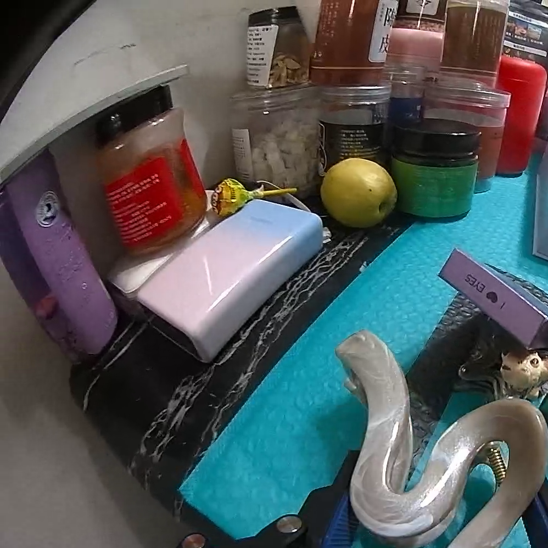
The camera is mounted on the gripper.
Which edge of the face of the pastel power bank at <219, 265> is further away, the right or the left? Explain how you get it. Normal (right, down, forward): x=-0.16, y=-0.75, z=-0.64
Result: left
